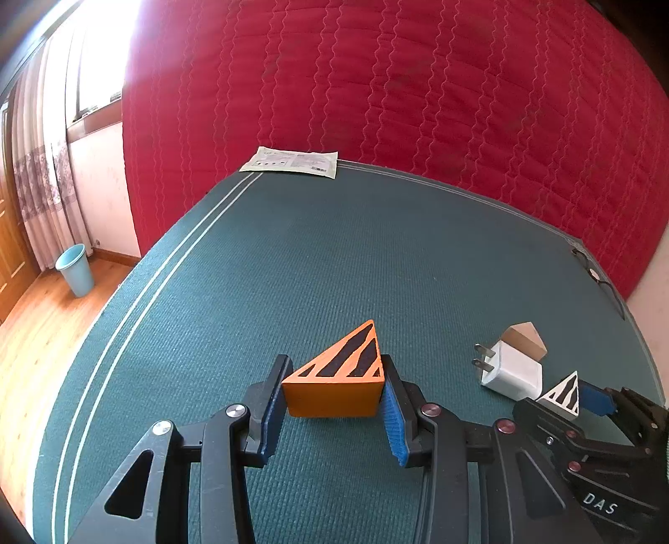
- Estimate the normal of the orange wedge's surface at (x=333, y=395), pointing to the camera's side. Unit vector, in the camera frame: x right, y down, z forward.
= x=0.02, y=0.43, z=-0.90
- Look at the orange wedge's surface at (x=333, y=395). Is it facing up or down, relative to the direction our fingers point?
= down
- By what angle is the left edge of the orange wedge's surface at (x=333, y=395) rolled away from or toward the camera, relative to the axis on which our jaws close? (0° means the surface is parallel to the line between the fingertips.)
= 1 degree toward
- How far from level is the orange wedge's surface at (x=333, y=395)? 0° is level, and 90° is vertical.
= 74 degrees
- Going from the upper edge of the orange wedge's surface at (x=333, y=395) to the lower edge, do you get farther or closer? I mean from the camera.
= farther
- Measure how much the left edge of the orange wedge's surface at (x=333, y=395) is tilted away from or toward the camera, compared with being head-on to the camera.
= 2 degrees toward
